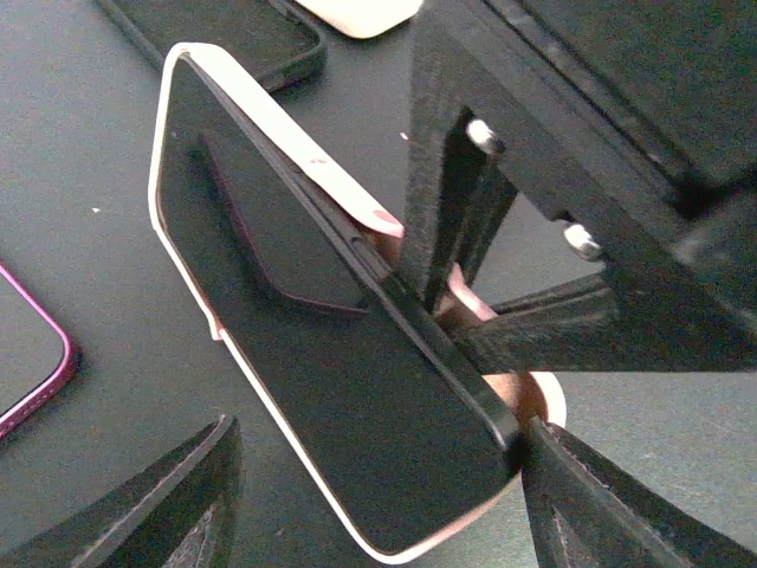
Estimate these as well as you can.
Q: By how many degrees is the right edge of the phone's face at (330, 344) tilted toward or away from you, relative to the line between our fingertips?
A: 42 degrees toward
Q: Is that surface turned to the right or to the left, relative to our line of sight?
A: left
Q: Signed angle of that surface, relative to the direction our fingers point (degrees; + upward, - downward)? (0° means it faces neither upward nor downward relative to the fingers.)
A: 7
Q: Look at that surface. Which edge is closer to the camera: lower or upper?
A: upper
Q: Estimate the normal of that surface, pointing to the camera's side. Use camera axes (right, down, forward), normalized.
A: [-0.68, 0.24, -0.69]
